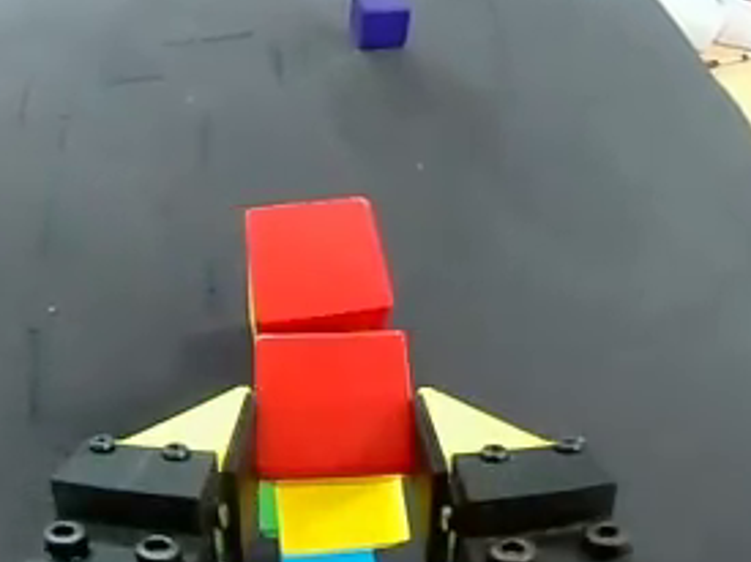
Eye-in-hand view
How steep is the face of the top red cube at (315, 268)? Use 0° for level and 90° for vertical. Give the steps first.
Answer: Normal (right, down, forward): x=0.09, y=-0.48, z=-0.87
Up: x=0.12, y=-0.48, z=-0.87
Result: 1°.
